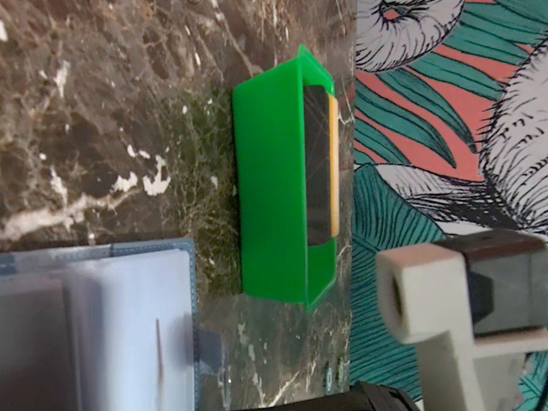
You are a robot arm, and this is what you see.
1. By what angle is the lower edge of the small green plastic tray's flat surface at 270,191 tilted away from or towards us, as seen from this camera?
Away from us by 2 degrees.
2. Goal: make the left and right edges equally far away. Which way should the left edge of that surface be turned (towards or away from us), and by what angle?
Turn it towards us by 31 degrees.
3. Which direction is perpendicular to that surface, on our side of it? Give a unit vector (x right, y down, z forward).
(-0.51, 0.05, -0.86)
